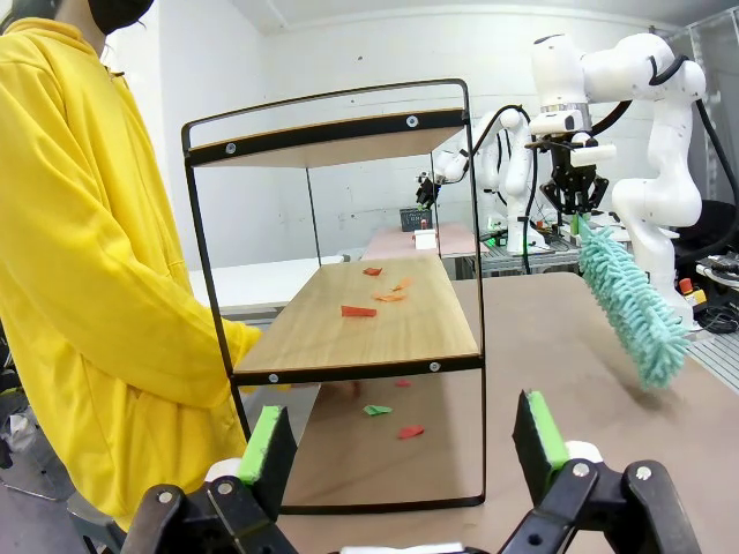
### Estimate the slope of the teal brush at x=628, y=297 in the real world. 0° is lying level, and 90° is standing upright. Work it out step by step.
Ends: lower x=674, y=381; upper x=575, y=218
Axis, upper to lower (right, down, forward): (-0.01, 0.63, -0.78)
Up: (-0.11, -0.97, -0.24)
Result: 25 deg

